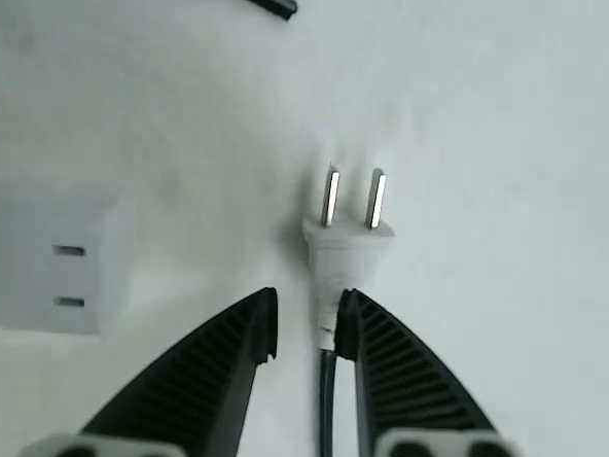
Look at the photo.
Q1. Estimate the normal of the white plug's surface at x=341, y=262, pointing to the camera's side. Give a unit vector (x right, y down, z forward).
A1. x=0.20, y=0.40, z=-0.89

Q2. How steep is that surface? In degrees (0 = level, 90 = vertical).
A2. 8 degrees

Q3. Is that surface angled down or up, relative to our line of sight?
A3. Down

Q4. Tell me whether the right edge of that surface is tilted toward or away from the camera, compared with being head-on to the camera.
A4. Away from the camera

